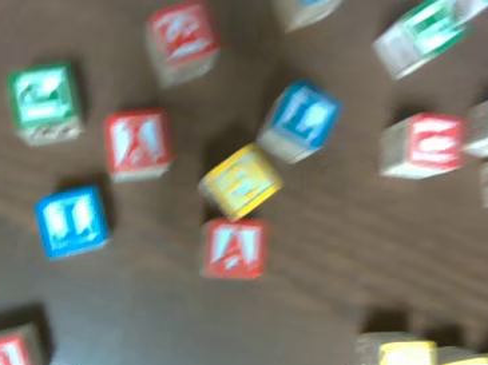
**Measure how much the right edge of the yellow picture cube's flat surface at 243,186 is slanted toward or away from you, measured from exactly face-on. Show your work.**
Normal (right, down, forward): (0.19, -0.14, -0.97)
Result: Away by 11 degrees.

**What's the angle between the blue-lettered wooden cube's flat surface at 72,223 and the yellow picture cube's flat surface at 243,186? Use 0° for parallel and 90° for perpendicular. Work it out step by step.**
Normal (right, down, forward): (0.23, -0.15, -0.96)
Other normal: (0.19, -0.14, -0.97)
Result: 2 degrees.

